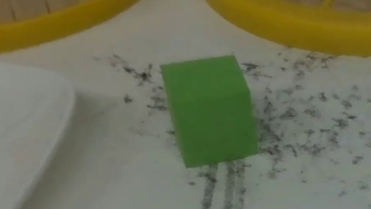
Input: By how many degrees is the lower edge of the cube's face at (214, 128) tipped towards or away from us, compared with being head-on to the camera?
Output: 27 deg away.
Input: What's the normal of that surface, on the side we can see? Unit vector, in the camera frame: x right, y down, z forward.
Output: [0.07, 0.42, -0.90]
